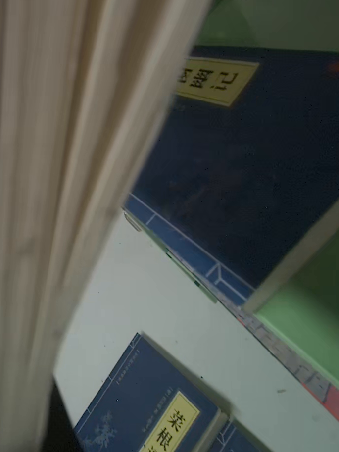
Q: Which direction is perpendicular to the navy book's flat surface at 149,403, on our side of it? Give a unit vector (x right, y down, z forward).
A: [-0.50, -0.54, -0.67]
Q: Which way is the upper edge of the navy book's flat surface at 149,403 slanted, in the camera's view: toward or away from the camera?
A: away from the camera
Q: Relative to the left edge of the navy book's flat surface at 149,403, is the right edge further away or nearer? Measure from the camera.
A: nearer
